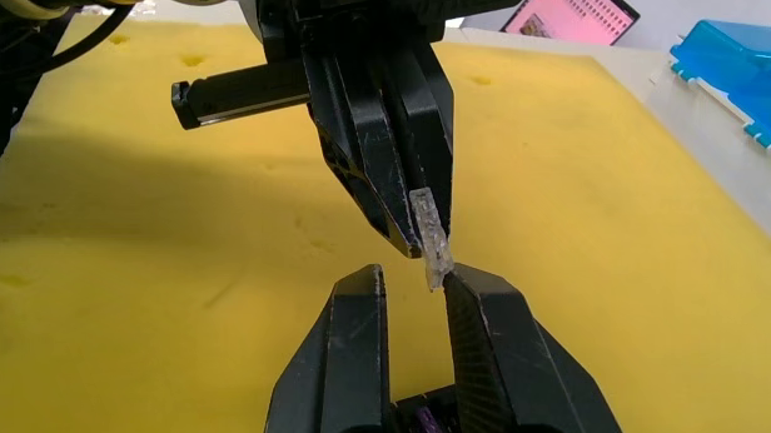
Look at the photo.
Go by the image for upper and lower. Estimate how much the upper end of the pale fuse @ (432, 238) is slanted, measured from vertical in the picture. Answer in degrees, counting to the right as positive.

-13

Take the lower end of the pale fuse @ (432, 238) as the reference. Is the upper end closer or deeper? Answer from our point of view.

Deeper.

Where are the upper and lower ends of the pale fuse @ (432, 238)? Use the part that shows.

(420, 188) and (444, 289)

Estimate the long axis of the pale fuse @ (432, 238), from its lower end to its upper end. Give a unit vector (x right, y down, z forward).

[-0.15, -0.82, 0.56]

